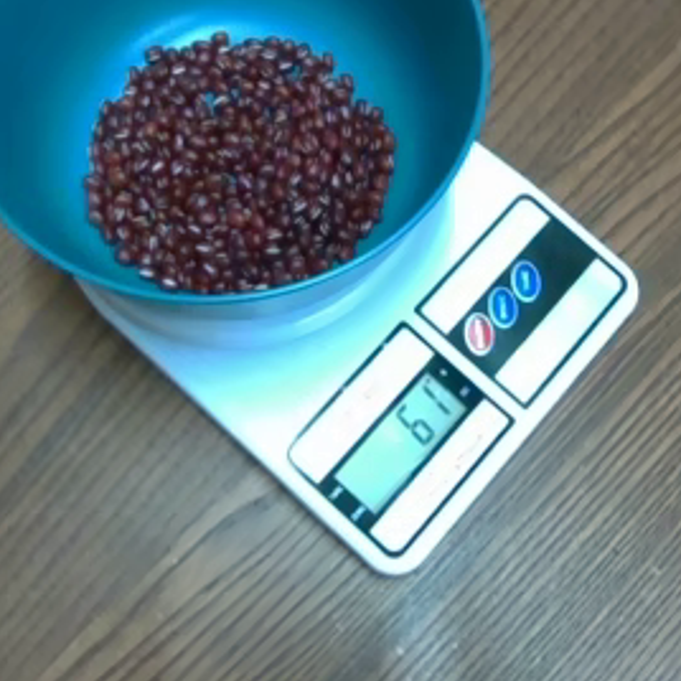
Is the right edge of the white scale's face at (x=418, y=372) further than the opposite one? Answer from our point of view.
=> Yes
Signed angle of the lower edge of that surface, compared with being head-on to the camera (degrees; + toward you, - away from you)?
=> 11
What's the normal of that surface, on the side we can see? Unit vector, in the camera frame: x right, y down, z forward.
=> x=0.08, y=-0.23, z=-0.97
